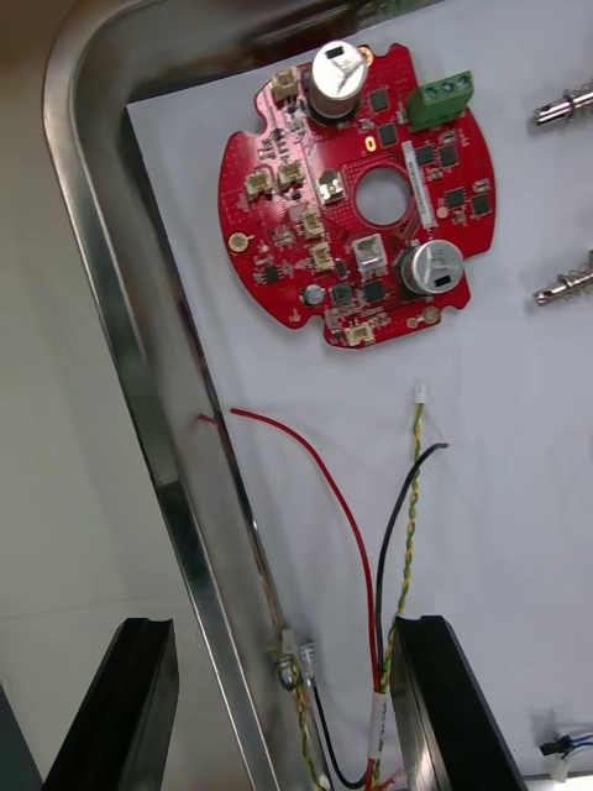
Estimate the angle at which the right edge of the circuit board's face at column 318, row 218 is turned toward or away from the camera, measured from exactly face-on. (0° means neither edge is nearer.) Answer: 5 degrees away from the camera.
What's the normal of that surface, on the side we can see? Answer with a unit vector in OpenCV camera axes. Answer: (0.05, 0.16, -0.99)
